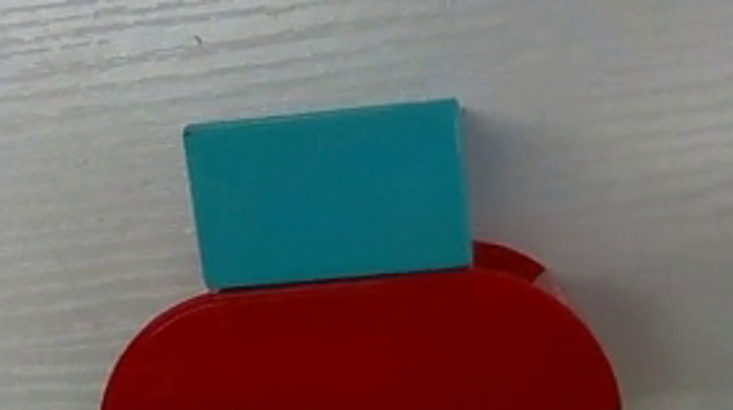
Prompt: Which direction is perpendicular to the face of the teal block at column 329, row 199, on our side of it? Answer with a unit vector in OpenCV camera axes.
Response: [-0.11, 0.05, -0.99]

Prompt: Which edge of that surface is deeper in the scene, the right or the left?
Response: Left.

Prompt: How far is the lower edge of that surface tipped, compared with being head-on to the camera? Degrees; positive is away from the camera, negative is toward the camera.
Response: 3

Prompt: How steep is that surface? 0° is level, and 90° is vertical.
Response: 1°.

